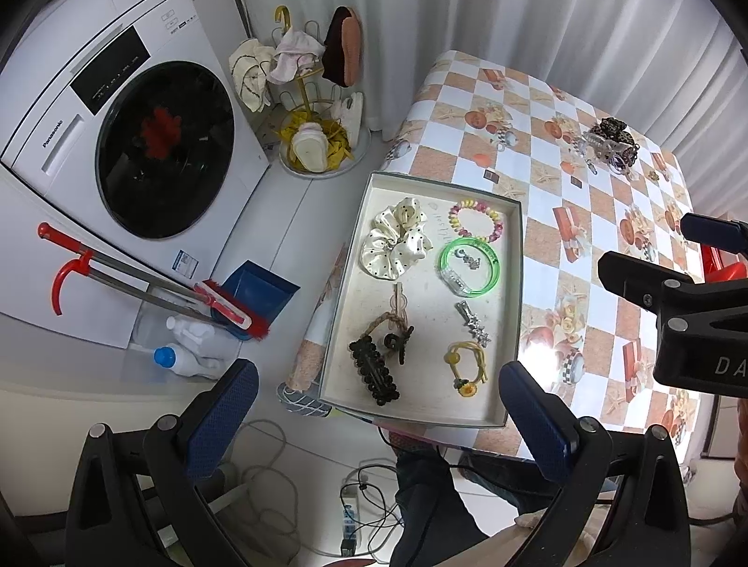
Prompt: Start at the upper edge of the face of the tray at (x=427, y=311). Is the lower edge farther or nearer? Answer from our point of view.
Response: nearer

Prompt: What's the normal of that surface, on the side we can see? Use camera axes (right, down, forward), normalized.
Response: [-0.03, -0.28, -0.96]

